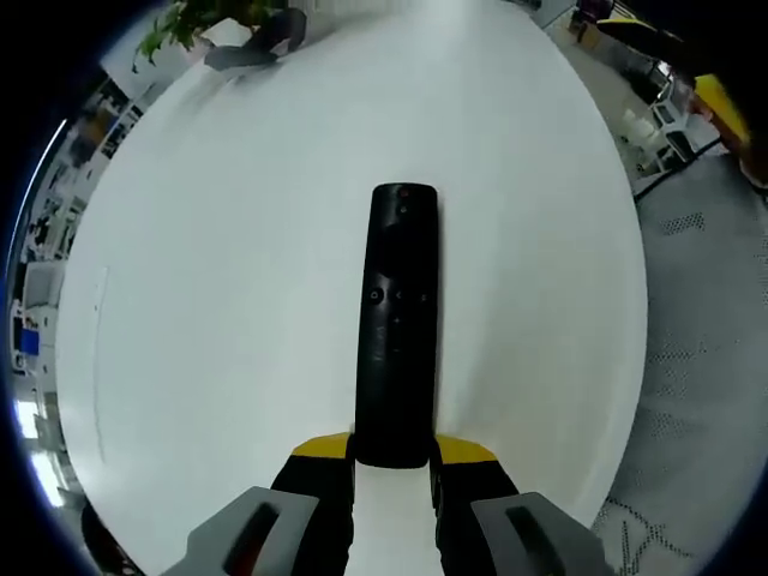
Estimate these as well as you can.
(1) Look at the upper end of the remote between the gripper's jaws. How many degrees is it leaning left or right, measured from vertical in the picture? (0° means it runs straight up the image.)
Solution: 2° right
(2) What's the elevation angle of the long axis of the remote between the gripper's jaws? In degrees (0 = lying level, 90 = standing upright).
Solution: 2°
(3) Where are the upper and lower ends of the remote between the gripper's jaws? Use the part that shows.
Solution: [404, 183] and [393, 468]
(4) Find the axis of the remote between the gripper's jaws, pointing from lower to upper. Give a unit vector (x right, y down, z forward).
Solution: [0.05, -0.98, 0.20]
